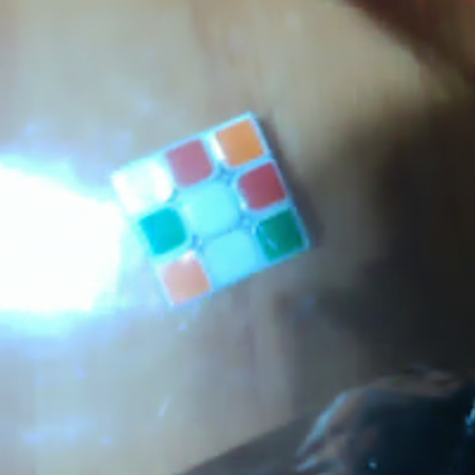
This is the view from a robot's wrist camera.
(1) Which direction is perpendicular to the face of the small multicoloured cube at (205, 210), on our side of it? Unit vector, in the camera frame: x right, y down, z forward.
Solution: x=0.05, y=0.02, z=-1.00
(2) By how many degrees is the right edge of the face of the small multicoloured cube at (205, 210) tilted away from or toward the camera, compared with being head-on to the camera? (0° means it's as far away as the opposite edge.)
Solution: Away by 1 degree
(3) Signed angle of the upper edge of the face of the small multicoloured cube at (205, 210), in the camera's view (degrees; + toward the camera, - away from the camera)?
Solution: 0
